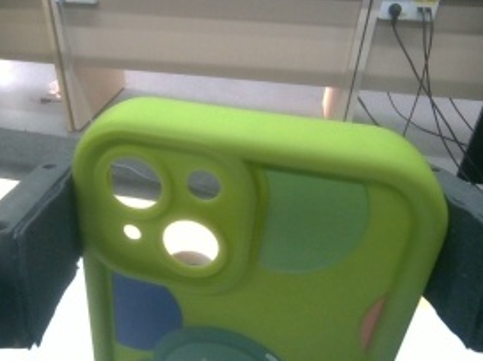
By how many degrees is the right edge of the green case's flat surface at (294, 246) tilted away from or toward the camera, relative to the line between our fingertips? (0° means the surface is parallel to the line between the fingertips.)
10° toward the camera.
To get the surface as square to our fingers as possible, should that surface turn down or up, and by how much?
Turn it 2° up.
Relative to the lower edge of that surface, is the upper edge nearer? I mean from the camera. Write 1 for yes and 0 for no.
1
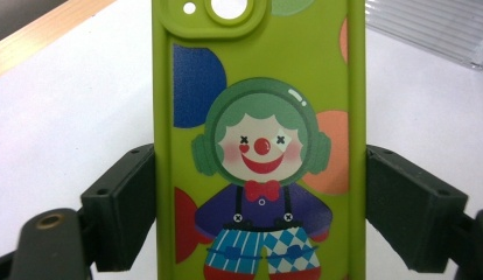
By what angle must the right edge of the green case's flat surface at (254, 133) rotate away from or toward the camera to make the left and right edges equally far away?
Turn it 3° toward the camera.
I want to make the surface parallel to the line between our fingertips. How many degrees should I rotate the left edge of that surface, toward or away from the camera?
Turn it 1° toward the camera.
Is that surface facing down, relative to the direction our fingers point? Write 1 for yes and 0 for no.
0
